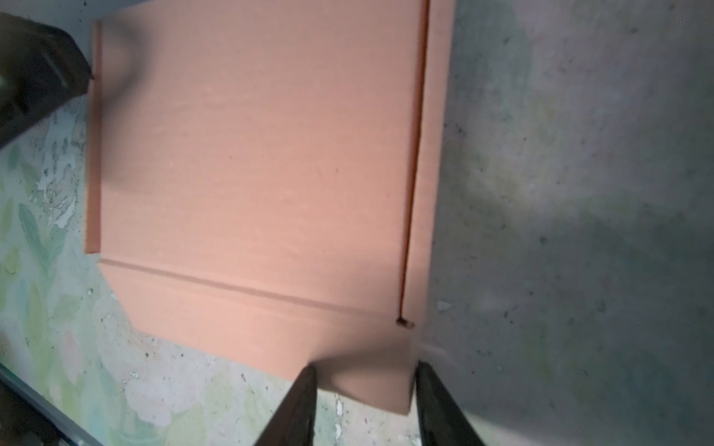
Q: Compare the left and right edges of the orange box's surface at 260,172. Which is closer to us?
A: Right
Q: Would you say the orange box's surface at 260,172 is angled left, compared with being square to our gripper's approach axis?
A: Yes
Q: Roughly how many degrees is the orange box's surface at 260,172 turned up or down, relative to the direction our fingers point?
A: Up by 22°
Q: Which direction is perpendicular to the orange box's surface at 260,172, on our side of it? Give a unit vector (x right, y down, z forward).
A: [-0.36, 0.05, -0.93]
